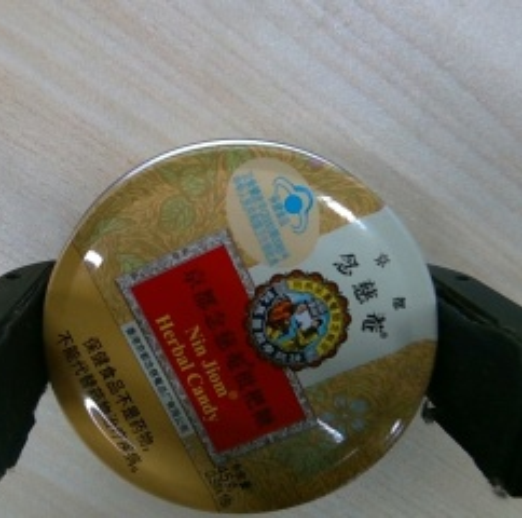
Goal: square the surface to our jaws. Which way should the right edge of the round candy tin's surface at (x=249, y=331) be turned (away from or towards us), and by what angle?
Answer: Turn it 2° away from us.
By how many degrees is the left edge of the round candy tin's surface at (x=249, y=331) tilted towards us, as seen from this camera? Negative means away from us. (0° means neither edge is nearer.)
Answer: 6
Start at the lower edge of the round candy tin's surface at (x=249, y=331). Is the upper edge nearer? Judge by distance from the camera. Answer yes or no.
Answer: Yes.
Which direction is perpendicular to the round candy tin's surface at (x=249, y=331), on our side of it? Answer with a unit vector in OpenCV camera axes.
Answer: x=0.12, y=0.19, z=-0.97
